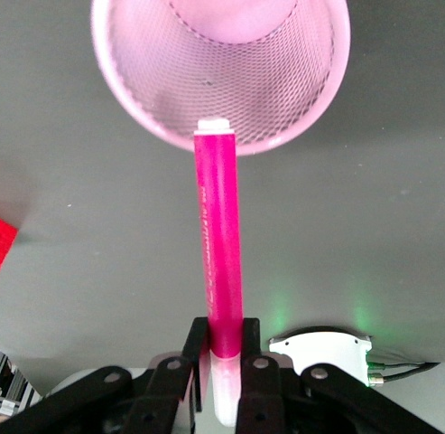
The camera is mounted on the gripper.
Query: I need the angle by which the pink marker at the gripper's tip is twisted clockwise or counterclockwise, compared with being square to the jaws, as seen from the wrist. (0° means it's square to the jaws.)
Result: 0°
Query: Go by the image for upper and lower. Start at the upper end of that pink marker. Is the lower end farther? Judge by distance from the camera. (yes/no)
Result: yes
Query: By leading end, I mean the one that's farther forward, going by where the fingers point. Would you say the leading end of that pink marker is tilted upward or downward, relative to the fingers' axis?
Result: down
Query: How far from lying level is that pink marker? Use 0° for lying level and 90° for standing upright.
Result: 32°
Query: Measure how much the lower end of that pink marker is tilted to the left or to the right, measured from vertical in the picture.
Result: 3° right
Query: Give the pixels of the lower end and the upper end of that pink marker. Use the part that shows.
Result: (229, 425) and (213, 118)
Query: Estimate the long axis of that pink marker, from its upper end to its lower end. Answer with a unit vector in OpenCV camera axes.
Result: (0.04, 0.94, 0.34)
